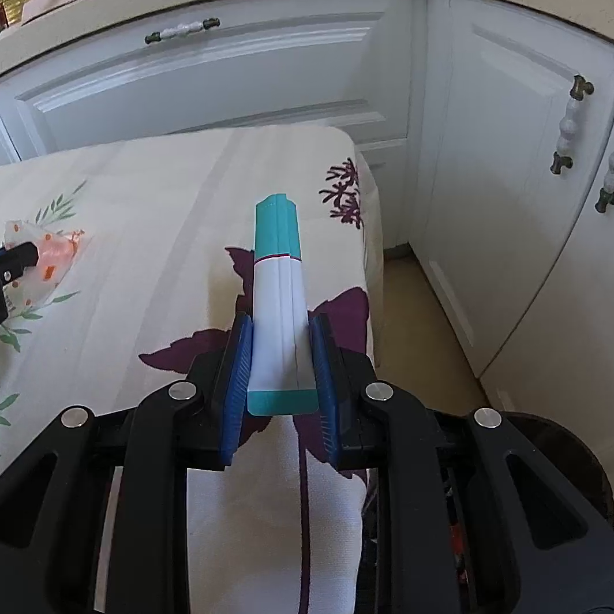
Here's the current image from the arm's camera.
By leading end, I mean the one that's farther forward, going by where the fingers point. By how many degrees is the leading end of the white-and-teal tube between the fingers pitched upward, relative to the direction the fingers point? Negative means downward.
39
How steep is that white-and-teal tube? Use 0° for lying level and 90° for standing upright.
11 degrees
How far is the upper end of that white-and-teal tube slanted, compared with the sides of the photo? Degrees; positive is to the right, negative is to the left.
-1
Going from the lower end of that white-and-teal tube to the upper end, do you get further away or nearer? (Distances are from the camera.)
Further away
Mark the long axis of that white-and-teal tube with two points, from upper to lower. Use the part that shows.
(277, 194) and (281, 415)
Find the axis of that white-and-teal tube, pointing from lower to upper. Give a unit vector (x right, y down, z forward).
(-0.06, -0.91, 0.41)
